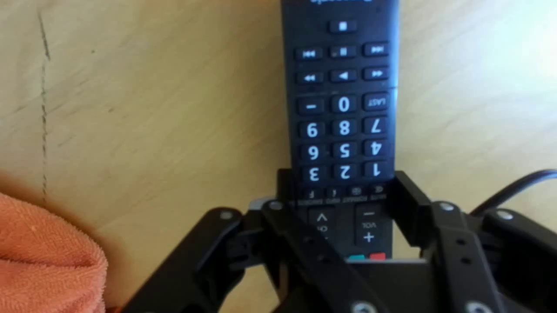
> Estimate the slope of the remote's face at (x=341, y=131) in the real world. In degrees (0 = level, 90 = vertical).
2°
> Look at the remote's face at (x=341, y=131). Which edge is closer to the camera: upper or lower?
upper
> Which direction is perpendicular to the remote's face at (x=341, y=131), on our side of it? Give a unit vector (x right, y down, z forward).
(0.00, 0.27, -0.96)
